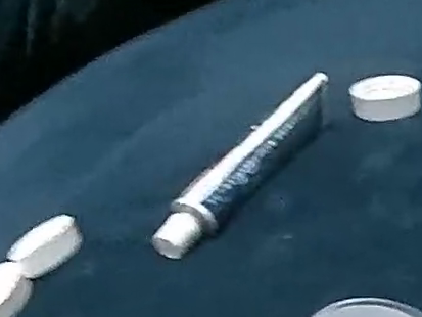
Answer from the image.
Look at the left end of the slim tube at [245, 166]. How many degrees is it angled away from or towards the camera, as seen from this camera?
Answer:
34° towards the camera.
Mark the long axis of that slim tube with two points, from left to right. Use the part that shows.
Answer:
[161, 256] and [336, 84]
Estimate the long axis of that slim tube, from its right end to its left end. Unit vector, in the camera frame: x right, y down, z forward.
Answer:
(-0.60, 0.60, -0.52)
